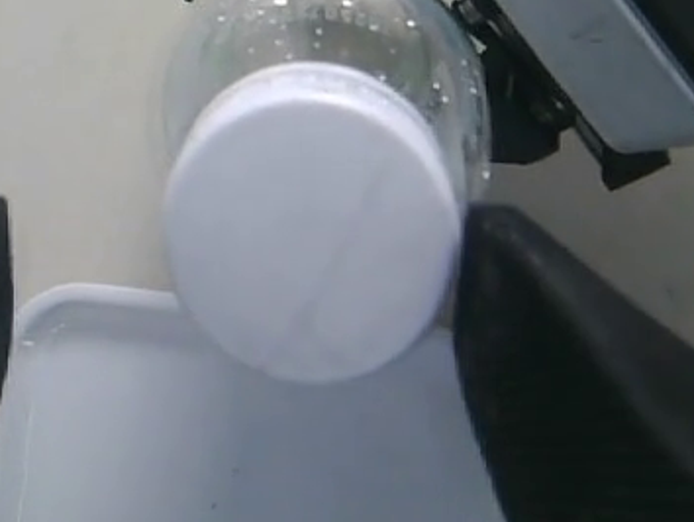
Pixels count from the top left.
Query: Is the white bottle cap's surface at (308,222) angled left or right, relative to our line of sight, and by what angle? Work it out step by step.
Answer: Normal (right, down, forward): [-0.10, 0.25, -0.96]
Result: 8 degrees left
